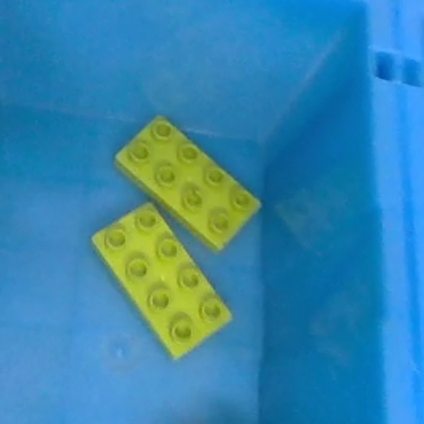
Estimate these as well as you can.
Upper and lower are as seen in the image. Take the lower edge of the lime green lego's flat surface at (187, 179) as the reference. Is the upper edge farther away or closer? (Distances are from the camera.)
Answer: farther away
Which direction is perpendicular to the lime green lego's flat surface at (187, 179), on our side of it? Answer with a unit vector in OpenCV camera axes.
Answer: (0.22, -0.28, -0.93)
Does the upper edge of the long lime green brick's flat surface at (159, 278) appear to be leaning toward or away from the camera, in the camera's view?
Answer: away
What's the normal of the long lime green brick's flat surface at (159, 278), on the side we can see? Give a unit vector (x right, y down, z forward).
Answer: (0.18, -0.37, -0.91)
